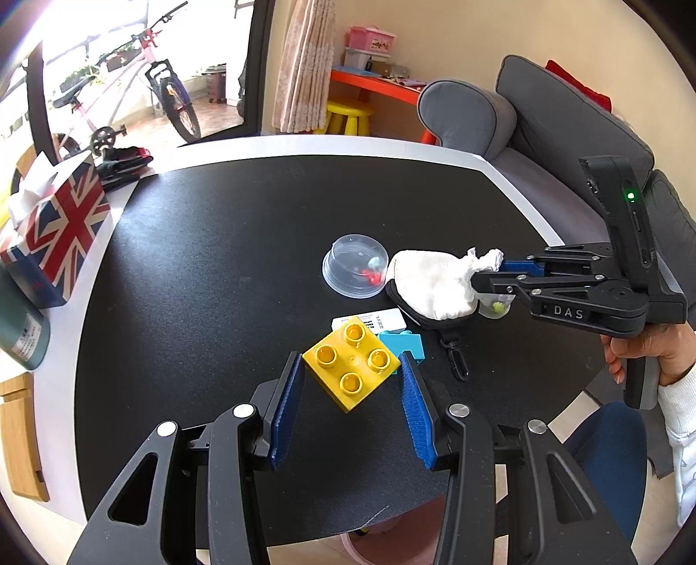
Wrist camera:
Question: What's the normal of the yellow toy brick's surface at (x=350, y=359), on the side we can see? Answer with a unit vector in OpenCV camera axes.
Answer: x=0.06, y=-0.54, z=-0.84

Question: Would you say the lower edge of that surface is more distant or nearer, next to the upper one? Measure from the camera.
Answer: Nearer.

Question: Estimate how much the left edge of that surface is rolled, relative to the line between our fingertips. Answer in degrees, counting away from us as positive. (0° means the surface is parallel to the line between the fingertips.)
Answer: -3

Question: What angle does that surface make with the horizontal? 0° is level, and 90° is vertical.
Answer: 9°.

